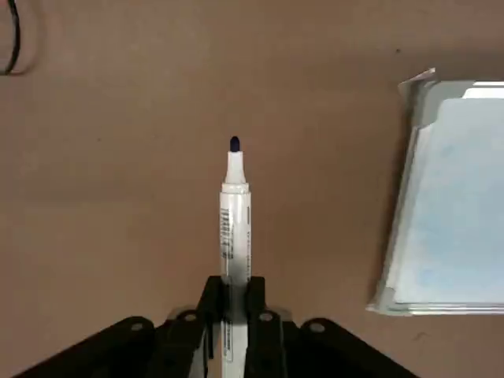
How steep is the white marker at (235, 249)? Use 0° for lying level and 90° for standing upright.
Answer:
22 degrees.
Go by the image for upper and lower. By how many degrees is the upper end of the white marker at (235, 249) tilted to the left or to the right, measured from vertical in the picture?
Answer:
0 degrees.
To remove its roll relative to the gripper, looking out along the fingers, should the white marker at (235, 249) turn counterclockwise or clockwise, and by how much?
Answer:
0 degrees.
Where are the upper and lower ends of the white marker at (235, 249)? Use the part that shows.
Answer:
(235, 136) and (236, 377)
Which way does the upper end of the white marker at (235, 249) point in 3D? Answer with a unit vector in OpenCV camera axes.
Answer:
[0.00, -1.00, 0.01]
